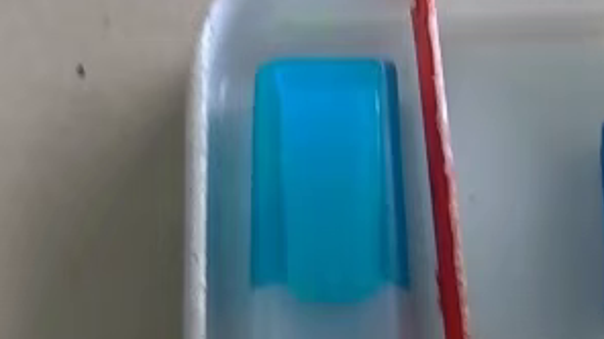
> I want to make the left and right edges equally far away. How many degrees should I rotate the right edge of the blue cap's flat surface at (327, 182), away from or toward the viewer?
turn it toward the viewer by 8 degrees
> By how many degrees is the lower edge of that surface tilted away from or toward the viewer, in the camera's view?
toward the viewer by 23 degrees
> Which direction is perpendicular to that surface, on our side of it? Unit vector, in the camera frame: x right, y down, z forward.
x=0.10, y=-0.41, z=-0.91
